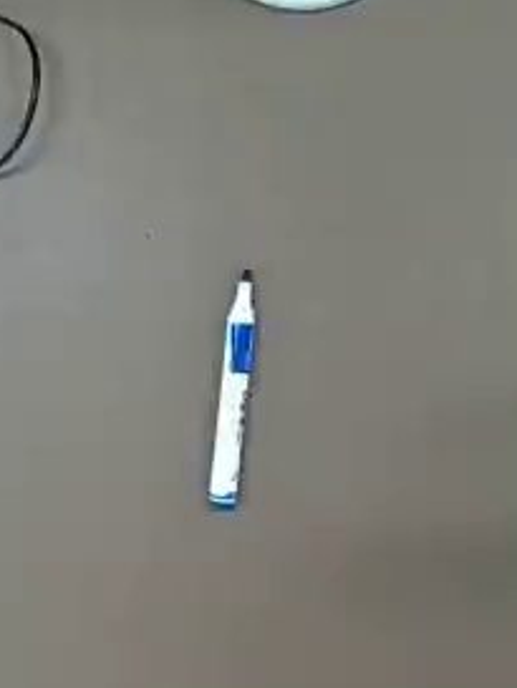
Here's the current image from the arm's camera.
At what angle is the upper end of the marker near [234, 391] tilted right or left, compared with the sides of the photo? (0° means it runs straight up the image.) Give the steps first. Ends: upper [247, 270]; lower [221, 509]
Result: Right by 6 deg
